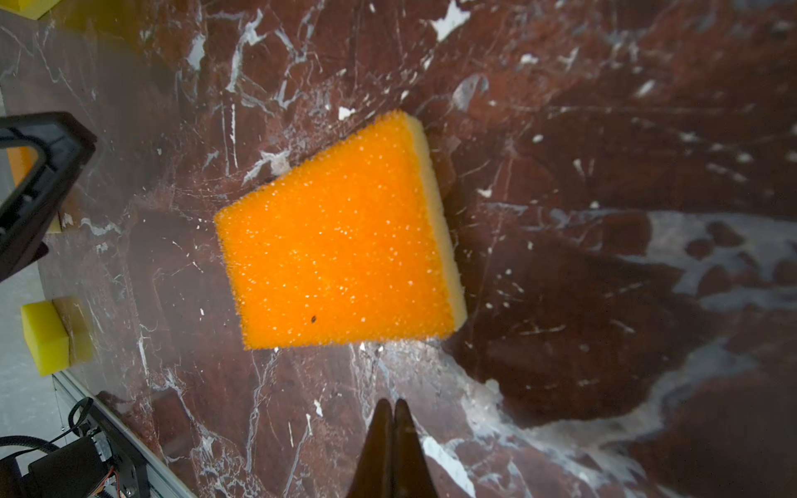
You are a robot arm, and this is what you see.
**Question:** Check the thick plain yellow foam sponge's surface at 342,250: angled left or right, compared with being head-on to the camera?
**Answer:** Left.

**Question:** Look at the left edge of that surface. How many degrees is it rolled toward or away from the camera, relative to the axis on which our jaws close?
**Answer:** 30° away from the camera.

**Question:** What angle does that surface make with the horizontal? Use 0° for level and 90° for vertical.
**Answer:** 1°.

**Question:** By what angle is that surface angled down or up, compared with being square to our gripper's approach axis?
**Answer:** 18° up.

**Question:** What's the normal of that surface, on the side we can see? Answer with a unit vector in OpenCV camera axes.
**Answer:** x=-0.47, y=0.13, z=-0.87

